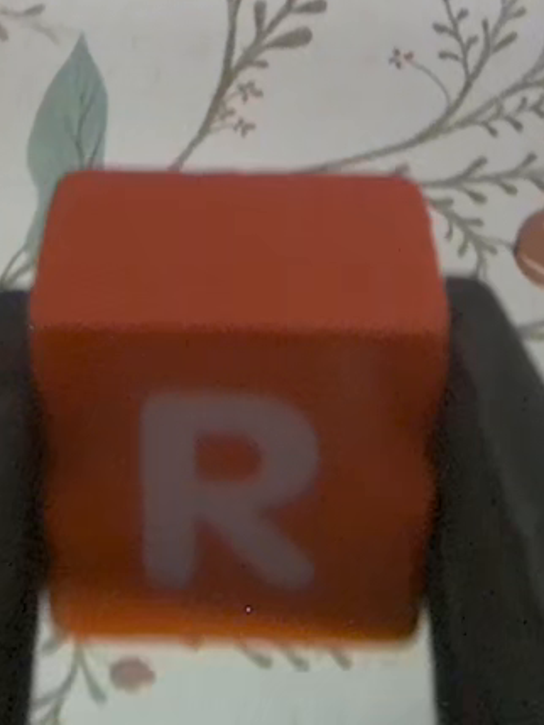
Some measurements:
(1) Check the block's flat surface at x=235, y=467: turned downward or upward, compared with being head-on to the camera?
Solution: downward
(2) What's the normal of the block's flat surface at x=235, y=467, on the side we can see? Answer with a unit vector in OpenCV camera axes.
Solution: (0.01, 0.66, -0.75)
